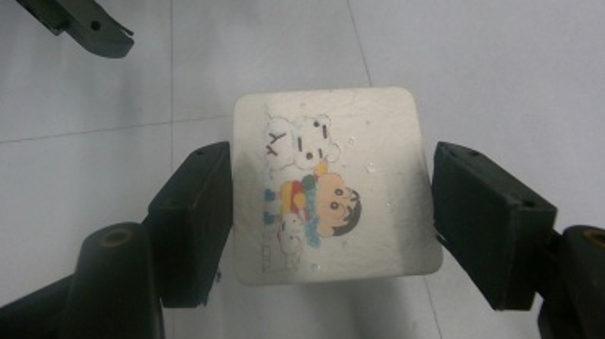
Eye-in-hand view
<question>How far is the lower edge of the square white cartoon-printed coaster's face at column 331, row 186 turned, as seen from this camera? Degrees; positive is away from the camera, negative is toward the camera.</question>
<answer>-13</answer>
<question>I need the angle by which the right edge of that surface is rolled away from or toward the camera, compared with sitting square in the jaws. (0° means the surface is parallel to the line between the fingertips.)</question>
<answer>1° toward</answer>
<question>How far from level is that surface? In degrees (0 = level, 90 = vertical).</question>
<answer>5°</answer>
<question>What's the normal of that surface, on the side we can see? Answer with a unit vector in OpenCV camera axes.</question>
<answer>[0.00, -0.26, -0.96]</answer>
